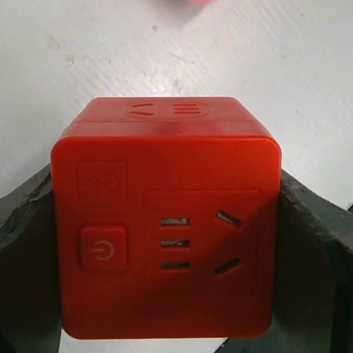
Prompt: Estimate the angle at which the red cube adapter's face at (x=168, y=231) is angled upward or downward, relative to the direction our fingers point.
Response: Up by 45 degrees

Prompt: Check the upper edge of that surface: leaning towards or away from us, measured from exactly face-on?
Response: Towards

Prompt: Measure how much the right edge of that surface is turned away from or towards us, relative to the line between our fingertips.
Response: Away by 1 degree

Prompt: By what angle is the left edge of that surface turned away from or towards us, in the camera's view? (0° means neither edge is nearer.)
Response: 0 degrees

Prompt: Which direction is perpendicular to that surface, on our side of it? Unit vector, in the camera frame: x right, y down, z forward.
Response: [0.02, 0.23, -0.97]

